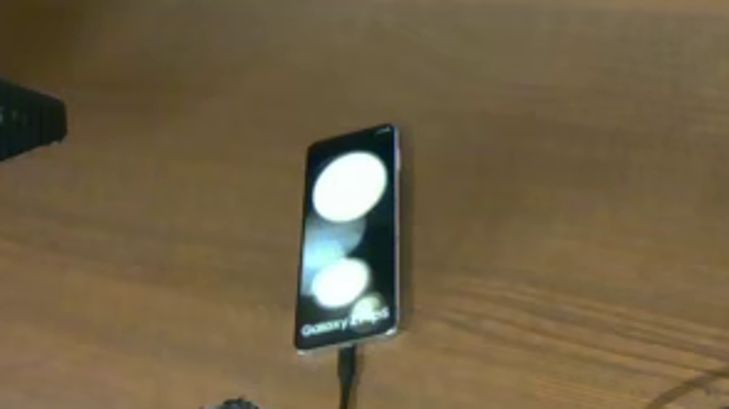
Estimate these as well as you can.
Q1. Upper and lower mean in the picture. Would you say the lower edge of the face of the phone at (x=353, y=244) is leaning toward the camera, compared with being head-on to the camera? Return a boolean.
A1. true

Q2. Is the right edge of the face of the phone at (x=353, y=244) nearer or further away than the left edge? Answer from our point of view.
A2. nearer

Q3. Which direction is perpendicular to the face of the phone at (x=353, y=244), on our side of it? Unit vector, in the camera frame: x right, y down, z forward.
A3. [-0.44, -0.48, -0.76]

